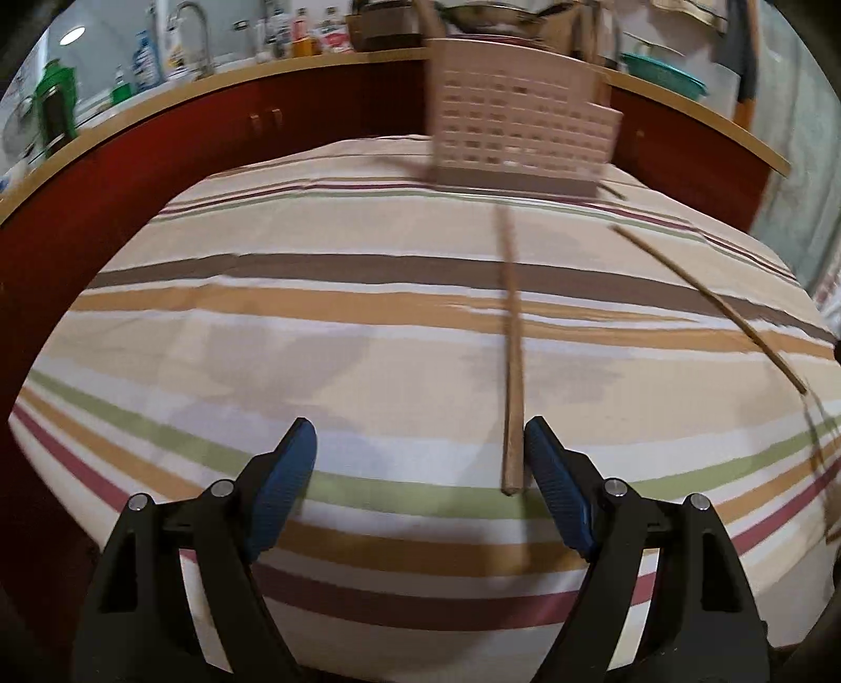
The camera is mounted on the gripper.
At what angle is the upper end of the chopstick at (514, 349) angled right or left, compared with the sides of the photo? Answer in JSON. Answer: {"direction": "left", "degrees": 2}
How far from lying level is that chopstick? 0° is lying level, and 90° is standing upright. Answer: 0°
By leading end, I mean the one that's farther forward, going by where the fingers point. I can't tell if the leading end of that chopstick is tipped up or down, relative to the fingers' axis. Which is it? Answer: up
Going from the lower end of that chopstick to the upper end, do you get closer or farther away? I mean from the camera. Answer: farther away
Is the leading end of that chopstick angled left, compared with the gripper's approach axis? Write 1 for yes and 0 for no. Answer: 0
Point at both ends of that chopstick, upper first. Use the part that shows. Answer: (503, 203) and (511, 495)
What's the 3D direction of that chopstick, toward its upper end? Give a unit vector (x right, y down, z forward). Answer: x=0.17, y=-0.74, z=0.65
